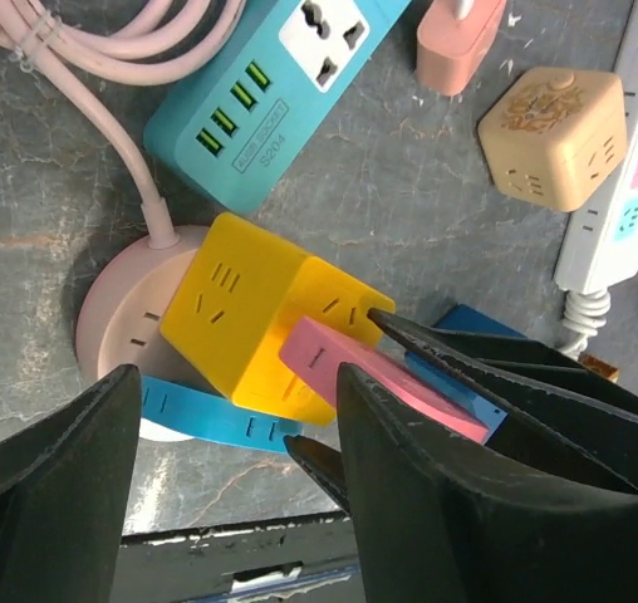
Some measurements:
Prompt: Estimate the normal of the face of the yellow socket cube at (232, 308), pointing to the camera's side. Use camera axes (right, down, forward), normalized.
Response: [-0.54, -0.21, -0.81]

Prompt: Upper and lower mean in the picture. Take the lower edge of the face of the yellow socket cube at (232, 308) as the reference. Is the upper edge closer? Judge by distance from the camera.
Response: No.

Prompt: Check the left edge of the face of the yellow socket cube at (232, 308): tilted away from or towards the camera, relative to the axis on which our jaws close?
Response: Away.

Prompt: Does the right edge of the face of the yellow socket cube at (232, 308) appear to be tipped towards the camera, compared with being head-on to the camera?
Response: Yes.

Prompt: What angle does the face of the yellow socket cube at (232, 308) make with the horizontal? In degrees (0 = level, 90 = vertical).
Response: 82°.

